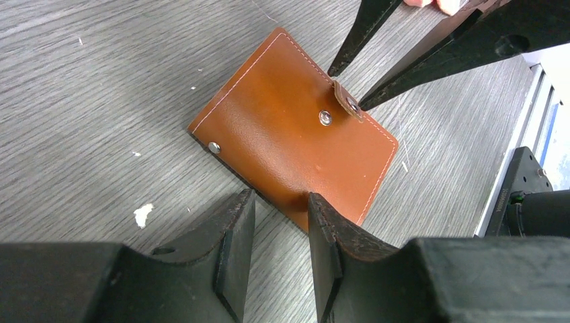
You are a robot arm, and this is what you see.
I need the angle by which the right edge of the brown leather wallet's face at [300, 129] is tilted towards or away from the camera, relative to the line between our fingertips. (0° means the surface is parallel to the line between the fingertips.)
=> Away by 25°
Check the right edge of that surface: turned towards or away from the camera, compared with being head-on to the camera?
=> Away
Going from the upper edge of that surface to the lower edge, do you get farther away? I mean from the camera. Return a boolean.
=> False
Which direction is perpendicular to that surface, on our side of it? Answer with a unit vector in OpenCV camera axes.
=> [0.43, -0.12, -0.90]
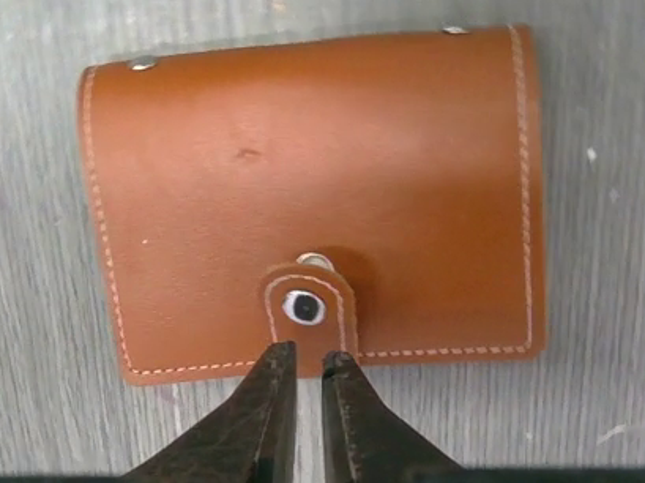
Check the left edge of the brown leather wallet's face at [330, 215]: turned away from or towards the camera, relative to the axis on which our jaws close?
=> Away
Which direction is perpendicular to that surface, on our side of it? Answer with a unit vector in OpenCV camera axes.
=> [-0.14, 0.19, -0.97]
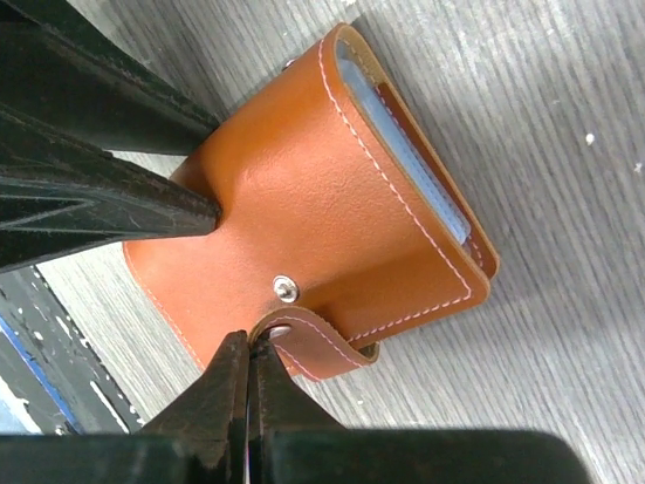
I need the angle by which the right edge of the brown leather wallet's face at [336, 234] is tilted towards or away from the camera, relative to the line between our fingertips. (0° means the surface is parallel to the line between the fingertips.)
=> Towards by 33°
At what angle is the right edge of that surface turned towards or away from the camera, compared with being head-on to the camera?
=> Towards by 28°
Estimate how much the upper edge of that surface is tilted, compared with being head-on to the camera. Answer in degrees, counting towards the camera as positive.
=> 27
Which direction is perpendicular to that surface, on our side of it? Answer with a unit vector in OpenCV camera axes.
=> [-0.45, 0.42, -0.79]
